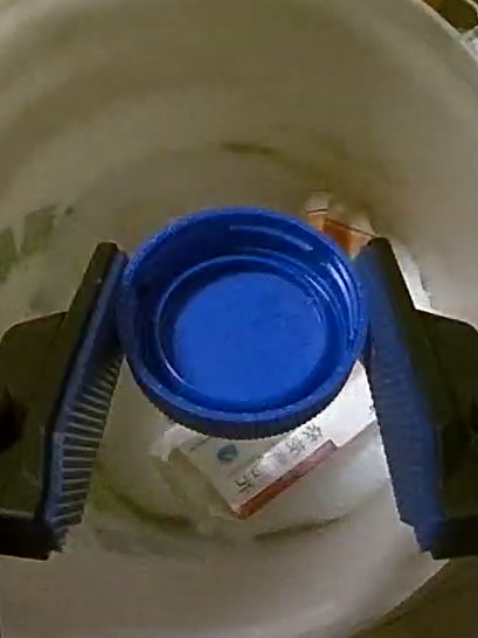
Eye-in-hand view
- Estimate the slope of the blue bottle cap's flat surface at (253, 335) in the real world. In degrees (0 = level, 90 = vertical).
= 18 deg
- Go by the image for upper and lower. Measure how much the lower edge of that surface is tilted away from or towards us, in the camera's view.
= 21 deg towards
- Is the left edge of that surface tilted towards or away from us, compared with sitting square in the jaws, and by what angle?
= 3 deg away
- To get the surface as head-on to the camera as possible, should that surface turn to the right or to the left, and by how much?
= turn it 2 deg right
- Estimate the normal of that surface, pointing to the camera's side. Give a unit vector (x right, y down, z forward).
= [-0.05, -0.39, -0.92]
